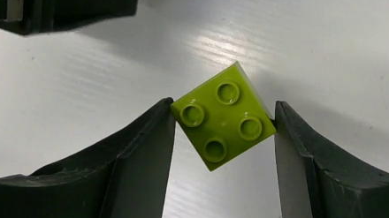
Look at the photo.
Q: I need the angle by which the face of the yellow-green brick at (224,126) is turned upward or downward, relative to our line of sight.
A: 12° down
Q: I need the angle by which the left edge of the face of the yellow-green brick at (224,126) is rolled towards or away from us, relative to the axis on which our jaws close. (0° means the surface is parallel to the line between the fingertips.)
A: 4° away
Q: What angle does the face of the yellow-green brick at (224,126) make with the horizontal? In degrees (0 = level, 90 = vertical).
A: 4°
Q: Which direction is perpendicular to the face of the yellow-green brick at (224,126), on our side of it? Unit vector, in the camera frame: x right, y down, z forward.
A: x=-0.20, y=0.16, z=-0.97
